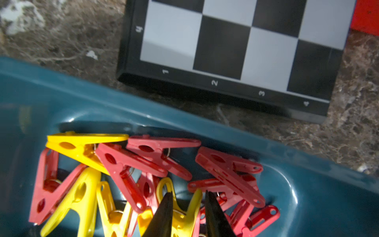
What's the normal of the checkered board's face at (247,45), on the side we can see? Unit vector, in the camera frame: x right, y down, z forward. x=0.06, y=0.06, z=-1.00
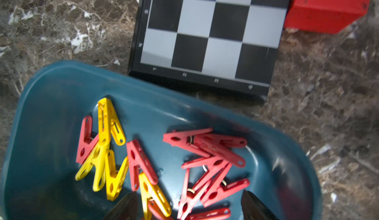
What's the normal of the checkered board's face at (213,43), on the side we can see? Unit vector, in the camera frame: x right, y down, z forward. x=-0.12, y=-0.06, z=-0.99
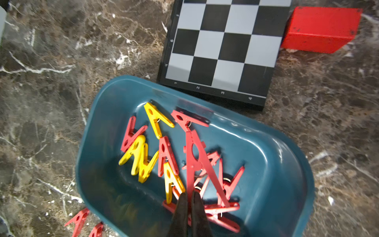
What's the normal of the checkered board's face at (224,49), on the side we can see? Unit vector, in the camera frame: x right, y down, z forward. x=-0.26, y=-0.05, z=-0.96
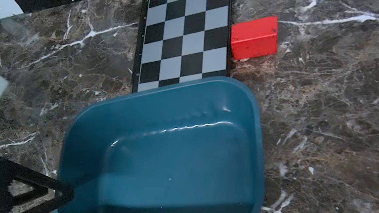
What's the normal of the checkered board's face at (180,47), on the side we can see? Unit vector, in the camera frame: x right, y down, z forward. x=-0.32, y=-0.53, z=-0.79
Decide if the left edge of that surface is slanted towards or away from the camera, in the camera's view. Away.
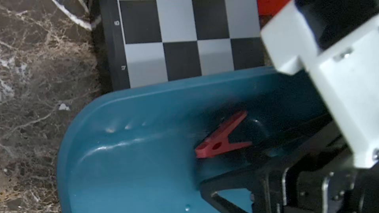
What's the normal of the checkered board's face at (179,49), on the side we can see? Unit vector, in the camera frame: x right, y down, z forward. x=0.52, y=-0.34, z=-0.78
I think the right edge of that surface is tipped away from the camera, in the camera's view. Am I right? Yes.
